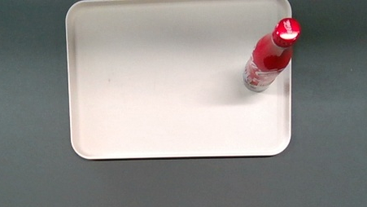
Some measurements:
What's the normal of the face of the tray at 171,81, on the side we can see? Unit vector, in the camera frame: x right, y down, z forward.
(-0.01, -0.19, -0.98)
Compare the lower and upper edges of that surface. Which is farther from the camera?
upper
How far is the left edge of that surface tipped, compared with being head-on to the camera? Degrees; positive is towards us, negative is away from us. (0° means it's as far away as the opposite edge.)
-3
